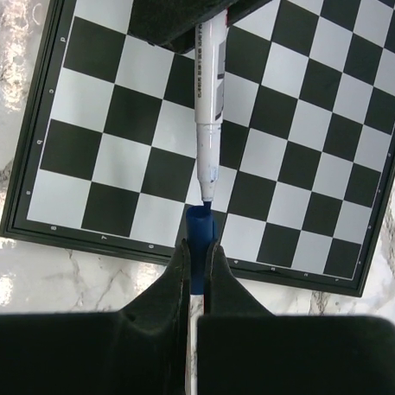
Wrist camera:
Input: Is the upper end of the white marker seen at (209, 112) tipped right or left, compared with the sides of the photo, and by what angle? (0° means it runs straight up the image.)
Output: Right by 2°.
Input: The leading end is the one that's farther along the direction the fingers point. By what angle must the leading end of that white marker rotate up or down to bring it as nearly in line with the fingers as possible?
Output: Turn it down by 64°.
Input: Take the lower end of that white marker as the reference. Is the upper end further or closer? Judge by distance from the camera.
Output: Closer.
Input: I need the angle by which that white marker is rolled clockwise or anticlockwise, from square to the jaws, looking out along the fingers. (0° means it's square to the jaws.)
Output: Clockwise by 3°.
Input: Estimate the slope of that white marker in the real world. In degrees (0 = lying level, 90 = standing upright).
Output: 16°.
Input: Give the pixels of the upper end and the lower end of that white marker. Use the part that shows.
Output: (212, 10) and (206, 201)
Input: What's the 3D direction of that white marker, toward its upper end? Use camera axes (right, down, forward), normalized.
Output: (0.02, -0.93, -0.37)
